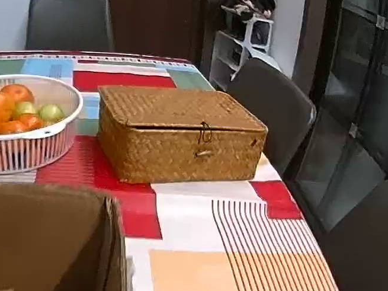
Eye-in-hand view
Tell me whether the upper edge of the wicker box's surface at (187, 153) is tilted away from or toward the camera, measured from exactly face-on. toward
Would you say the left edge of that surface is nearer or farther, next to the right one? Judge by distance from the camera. nearer
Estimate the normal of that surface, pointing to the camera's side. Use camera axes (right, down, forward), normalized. (0.41, 0.46, -0.79)
